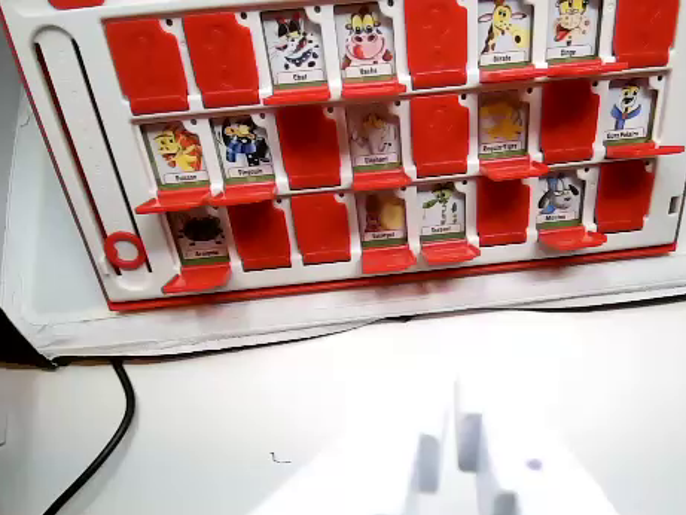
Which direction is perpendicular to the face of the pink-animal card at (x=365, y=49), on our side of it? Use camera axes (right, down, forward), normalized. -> x=-0.01, y=0.40, z=-0.92
